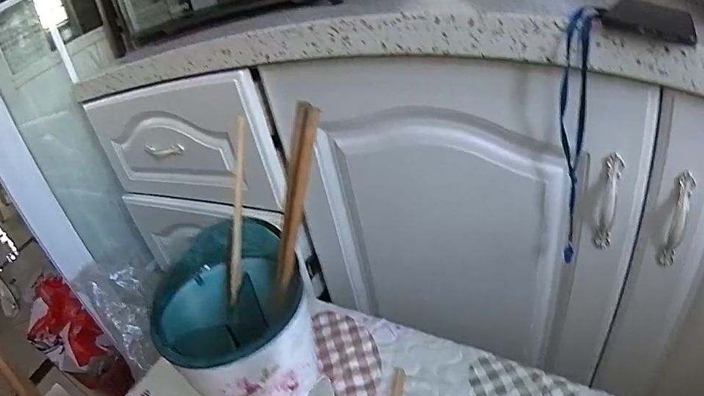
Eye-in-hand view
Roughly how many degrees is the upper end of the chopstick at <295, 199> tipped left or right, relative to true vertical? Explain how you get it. Ends: upper <310, 102>; lower <282, 297>
Axis, lower to upper (right, down, forward): x=0.19, y=-0.91, z=-0.36
Up: x=-0.19, y=-0.84, z=-0.51
Result: right by 24 degrees
